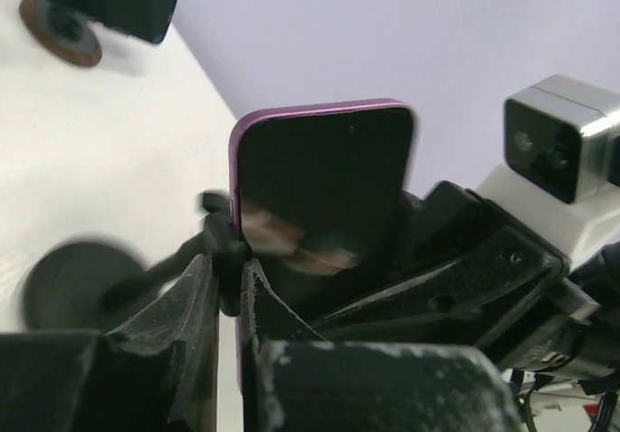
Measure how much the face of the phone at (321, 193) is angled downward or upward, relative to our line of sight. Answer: 34 degrees downward
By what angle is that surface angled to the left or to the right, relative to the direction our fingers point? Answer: 15 degrees to the right
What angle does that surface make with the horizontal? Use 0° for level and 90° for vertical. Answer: 71 degrees
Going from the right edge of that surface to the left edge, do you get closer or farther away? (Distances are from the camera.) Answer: closer
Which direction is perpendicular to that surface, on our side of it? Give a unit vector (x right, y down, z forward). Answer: x=0.37, y=0.55, z=-0.74
